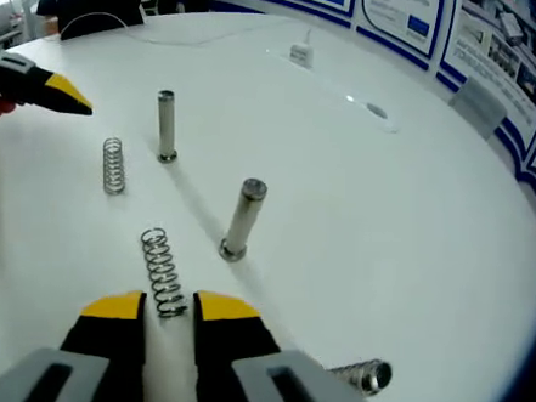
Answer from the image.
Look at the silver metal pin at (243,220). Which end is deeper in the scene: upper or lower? Lower.
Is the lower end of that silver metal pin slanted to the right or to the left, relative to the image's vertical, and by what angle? 20° left.
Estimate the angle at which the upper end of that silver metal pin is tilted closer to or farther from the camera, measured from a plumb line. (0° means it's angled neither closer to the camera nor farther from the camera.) 1° closer.
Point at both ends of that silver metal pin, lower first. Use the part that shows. (227,260) and (257,179)
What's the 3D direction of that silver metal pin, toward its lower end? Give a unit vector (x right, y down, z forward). x=-0.27, y=0.63, z=0.73
